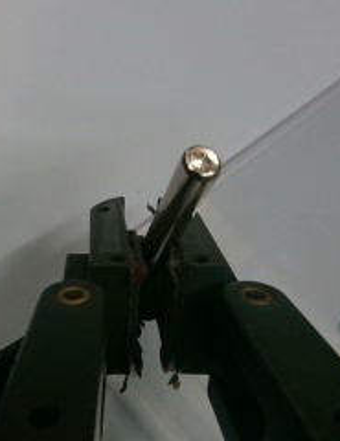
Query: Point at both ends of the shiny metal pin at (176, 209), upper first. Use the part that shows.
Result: (211, 149) and (142, 266)
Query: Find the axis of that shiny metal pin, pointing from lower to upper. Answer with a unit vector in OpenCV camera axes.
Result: (0.36, -0.62, -0.69)
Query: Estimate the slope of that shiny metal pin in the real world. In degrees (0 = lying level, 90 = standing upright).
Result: 79 degrees.
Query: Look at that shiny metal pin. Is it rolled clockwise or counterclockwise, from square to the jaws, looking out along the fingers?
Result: CW.
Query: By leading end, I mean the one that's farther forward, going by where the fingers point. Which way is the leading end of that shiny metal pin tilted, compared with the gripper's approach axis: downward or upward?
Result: Down.
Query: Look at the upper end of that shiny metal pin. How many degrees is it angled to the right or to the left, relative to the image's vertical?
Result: 31 degrees right.
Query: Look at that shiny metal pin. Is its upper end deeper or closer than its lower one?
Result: Closer.
